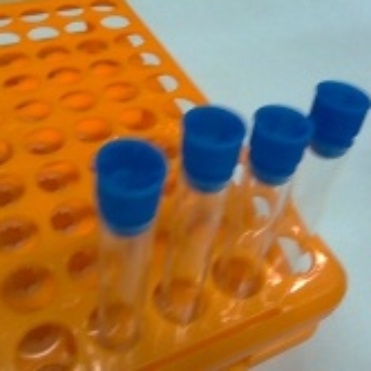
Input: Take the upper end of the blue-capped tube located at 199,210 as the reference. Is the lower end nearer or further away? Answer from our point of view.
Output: further away
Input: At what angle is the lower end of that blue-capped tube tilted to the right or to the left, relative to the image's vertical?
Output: to the left by 12 deg
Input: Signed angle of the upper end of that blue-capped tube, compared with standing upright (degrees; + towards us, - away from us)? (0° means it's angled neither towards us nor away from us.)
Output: -1
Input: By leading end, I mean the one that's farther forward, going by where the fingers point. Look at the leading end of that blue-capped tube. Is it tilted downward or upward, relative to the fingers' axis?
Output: downward
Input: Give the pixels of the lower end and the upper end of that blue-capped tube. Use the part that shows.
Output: 174,321 and 221,107
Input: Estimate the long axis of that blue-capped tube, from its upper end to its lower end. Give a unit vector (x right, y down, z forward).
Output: [-0.13, 0.67, 0.73]
